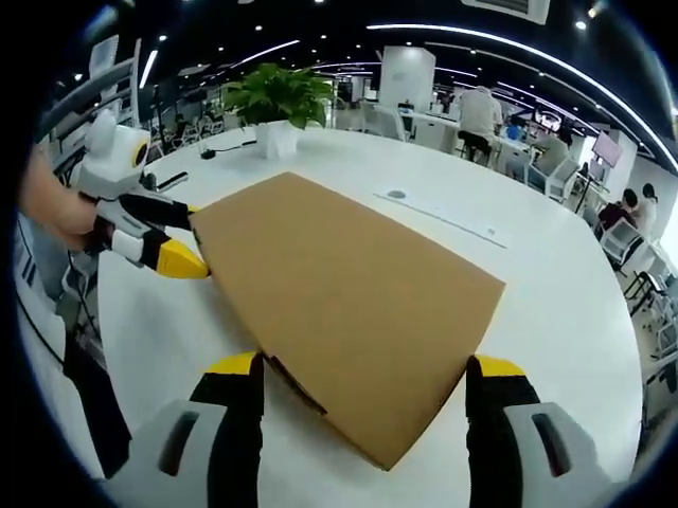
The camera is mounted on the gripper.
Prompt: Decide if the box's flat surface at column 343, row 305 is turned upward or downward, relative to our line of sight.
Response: Up.

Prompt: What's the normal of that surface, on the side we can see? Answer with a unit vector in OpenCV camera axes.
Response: x=-0.03, y=-0.72, z=-0.69

